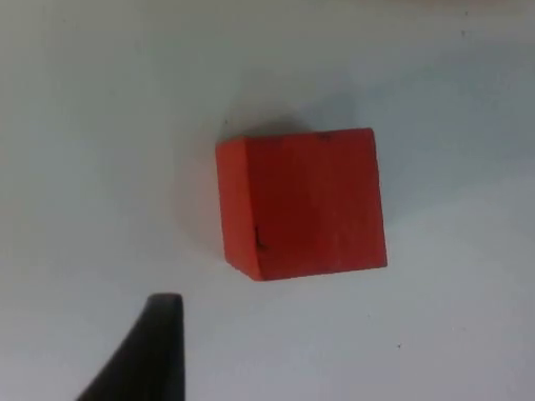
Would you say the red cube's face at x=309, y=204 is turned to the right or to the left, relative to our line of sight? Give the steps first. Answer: Normal (right, down, forward): (0.26, -0.01, -0.97)
Result: to the right
